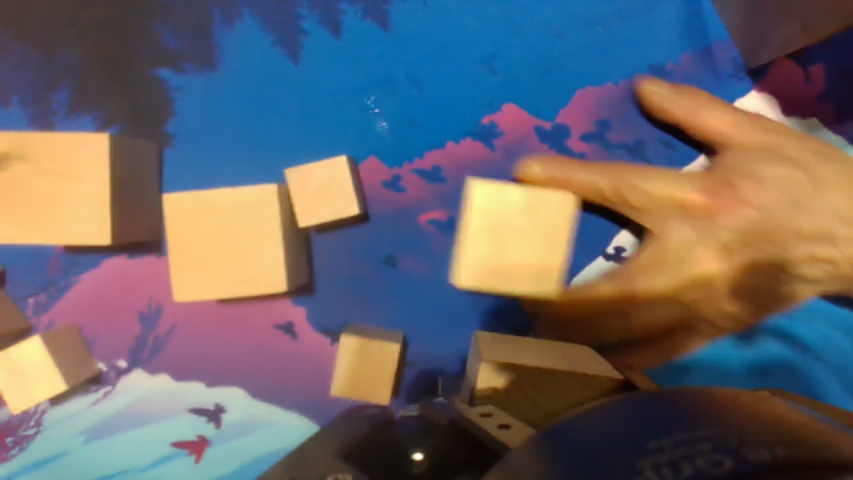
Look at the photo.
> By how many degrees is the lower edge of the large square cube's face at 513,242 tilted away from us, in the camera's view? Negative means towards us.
5
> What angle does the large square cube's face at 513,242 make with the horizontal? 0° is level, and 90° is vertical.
2 deg
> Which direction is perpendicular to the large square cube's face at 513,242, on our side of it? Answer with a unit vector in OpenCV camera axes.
x=-0.02, y=0.09, z=-1.00
